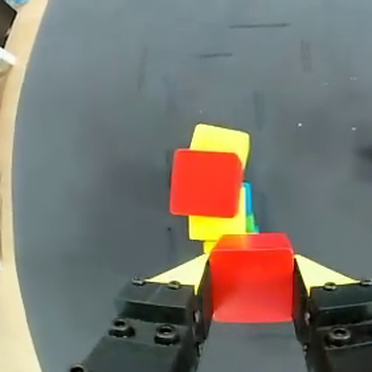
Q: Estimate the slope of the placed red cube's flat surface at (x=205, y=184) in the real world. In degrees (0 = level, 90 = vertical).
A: 3°
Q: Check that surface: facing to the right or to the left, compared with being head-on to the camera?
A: left
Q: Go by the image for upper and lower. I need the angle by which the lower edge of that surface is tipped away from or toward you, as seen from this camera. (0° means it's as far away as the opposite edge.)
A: 4° toward
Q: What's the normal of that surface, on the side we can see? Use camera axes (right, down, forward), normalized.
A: [-0.21, -0.06, -0.98]
